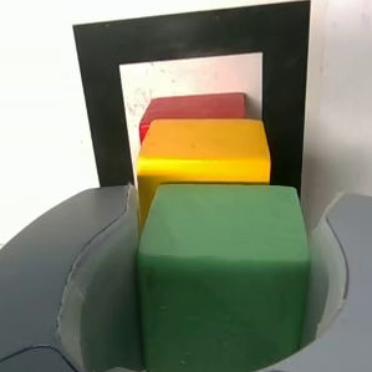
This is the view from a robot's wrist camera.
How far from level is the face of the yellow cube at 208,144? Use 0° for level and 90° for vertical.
90°
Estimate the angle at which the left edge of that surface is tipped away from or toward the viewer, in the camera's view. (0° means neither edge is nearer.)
3° toward the viewer
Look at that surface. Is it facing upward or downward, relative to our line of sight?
upward
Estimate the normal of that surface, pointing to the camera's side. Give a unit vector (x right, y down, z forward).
(0.00, -0.91, -0.42)
